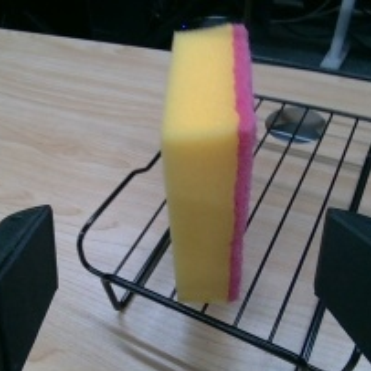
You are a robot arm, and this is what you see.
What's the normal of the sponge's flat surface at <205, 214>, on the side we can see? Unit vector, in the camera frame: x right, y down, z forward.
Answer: [-0.06, 0.69, -0.72]
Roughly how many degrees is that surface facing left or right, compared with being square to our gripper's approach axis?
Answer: 7 degrees left
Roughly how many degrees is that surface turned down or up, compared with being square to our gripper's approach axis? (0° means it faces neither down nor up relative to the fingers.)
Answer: 31 degrees down
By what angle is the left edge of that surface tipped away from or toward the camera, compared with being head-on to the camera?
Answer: 2 degrees away from the camera
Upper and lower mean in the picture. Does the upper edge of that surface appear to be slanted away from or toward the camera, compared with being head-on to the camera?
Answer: toward the camera
